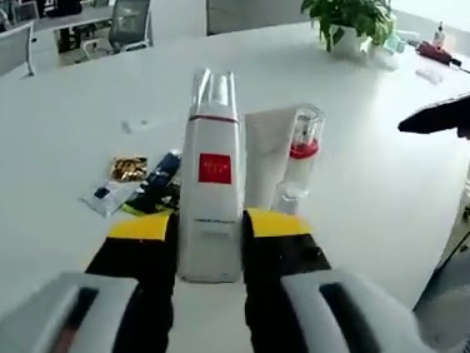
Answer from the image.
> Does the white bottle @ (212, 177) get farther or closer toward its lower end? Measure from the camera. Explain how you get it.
Ends: lower (206, 282); upper (216, 69)
Axis, upper to lower (right, down, forward): x=0.01, y=0.90, z=-0.43
Result: closer
